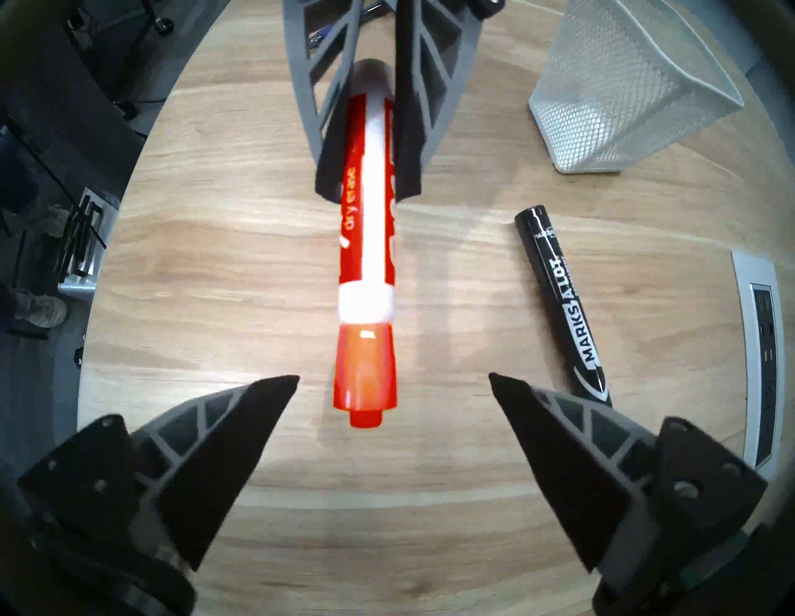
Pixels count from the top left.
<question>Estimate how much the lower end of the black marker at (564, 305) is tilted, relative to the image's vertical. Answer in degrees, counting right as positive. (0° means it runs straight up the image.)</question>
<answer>21</answer>
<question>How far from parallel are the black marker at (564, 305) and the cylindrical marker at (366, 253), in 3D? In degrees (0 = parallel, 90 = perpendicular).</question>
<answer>17 deg</answer>
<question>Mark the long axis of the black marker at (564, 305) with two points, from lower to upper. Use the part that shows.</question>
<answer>(599, 408) and (525, 210)</answer>
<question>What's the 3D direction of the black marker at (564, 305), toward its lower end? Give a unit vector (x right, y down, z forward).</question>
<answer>[0.29, 0.94, -0.16]</answer>
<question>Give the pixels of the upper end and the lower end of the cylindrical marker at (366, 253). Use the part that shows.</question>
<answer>(370, 59) and (364, 427)</answer>
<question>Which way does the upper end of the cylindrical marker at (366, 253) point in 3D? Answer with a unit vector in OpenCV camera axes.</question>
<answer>[-0.01, -0.99, 0.15]</answer>
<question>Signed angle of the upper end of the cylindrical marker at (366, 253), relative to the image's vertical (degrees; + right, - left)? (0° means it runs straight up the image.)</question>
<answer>1</answer>
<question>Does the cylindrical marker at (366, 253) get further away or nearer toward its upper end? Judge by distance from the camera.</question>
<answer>further away</answer>
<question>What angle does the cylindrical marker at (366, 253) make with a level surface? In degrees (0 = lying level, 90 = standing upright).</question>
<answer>2 deg</answer>
